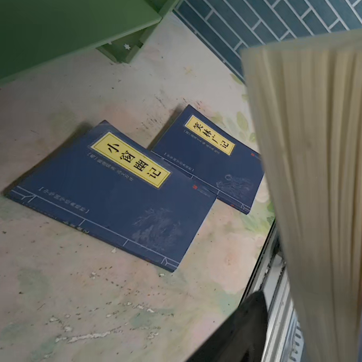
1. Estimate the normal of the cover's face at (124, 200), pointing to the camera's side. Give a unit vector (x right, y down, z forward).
(0.40, -0.39, -0.83)
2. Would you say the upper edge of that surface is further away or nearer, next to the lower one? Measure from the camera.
further away
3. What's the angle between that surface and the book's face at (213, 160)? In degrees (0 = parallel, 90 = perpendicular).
1°
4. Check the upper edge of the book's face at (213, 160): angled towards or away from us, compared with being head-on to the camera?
away from us
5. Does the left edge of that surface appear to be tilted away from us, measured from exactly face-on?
no
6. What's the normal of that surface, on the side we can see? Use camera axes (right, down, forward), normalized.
(0.40, -0.41, -0.82)
